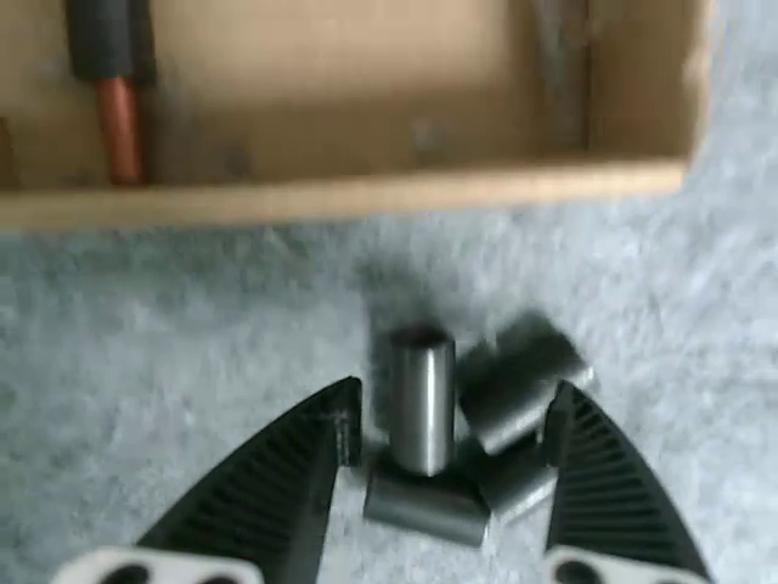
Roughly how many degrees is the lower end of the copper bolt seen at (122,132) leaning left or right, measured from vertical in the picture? right by 6 degrees
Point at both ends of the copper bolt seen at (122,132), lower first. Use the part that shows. (128,185) and (116,77)
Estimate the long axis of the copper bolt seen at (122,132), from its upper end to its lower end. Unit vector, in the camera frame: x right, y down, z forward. [0.00, 0.97, 0.24]
